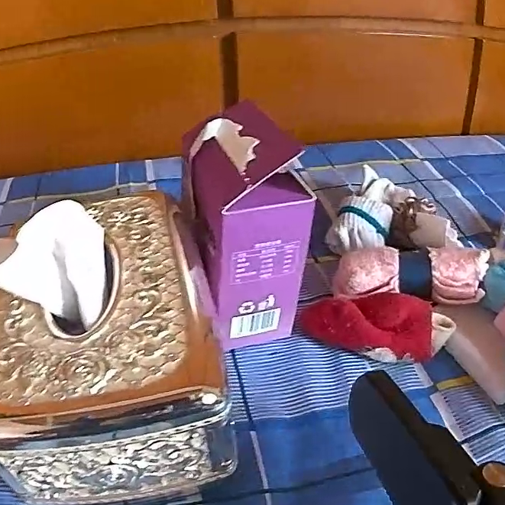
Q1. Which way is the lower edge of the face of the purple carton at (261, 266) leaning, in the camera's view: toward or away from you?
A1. away

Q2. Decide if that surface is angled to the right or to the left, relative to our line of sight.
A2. right

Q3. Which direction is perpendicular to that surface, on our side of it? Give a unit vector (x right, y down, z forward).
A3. [0.36, 0.58, -0.73]

